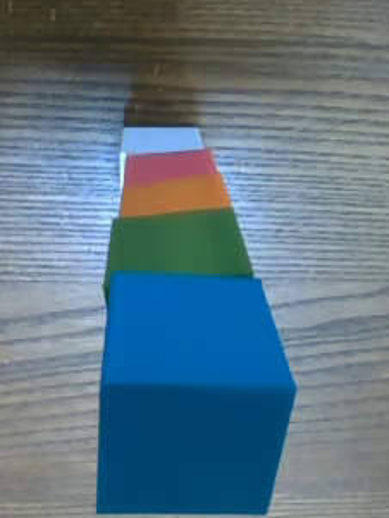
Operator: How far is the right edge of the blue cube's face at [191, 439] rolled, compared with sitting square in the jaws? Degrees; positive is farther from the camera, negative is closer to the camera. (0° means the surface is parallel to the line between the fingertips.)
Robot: 1
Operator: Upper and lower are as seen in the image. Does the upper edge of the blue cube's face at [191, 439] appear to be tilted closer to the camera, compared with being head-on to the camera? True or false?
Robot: true
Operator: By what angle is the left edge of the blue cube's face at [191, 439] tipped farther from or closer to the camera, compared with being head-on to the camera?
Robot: 2° closer to the camera
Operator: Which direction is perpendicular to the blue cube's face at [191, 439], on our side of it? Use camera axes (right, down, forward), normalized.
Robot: x=0.03, y=0.42, z=-0.91
